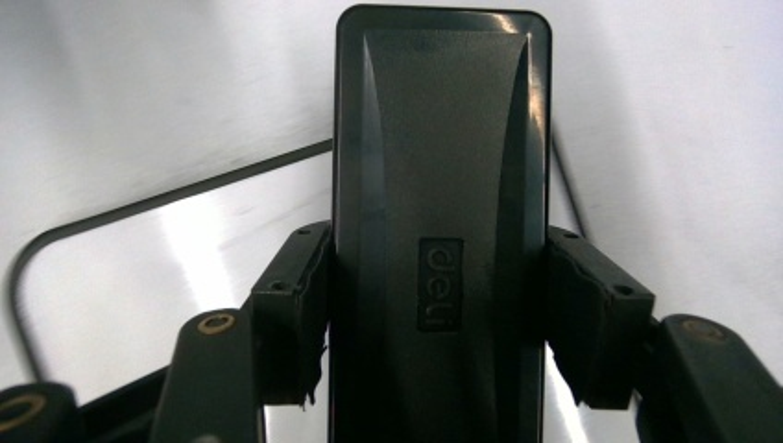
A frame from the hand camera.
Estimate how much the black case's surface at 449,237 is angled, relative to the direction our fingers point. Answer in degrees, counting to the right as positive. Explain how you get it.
Normal (right, down, forward): [0.00, -0.02, -1.00]
Fingers: [-0.01, -0.31, 0.95]
Result: 0
